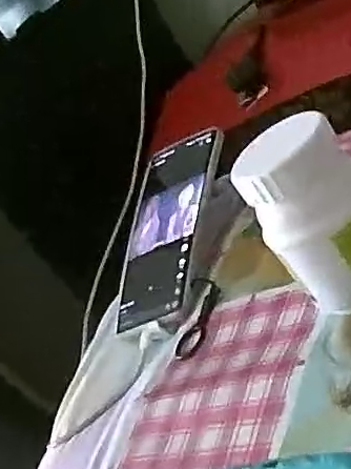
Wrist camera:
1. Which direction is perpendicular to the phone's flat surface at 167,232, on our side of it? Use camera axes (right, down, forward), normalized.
[-0.65, -0.43, -0.62]
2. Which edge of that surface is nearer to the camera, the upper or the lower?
the lower edge
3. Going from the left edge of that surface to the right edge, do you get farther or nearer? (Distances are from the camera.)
nearer
